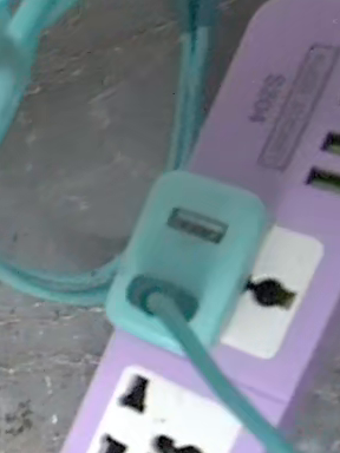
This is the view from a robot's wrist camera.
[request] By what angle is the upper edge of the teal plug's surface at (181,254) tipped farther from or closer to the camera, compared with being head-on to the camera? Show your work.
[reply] Normal (right, down, forward): x=-0.08, y=-0.14, z=-0.99
Result: farther from the camera by 7°
